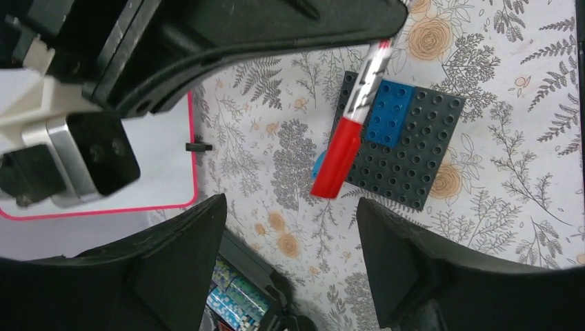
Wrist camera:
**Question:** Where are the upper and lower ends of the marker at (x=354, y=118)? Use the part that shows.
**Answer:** (x=388, y=26) and (x=323, y=199)

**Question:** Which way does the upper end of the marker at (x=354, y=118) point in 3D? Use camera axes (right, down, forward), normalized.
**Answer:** x=0.31, y=-0.92, z=-0.25

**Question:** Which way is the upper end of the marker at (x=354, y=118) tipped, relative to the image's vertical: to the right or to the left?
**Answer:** right

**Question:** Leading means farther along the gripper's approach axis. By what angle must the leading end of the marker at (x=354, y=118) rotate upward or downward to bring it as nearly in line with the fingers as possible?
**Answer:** turn it down by 56°

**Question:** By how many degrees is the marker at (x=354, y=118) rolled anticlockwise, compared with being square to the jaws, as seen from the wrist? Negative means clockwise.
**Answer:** -21

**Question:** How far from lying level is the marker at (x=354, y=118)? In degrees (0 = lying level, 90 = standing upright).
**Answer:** 9°

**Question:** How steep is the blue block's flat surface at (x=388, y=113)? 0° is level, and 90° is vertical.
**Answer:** 1°

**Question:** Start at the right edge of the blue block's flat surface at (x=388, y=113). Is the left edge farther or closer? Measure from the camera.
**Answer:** farther

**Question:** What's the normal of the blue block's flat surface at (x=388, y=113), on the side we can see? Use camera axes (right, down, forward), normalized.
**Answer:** x=-0.52, y=0.24, z=-0.82

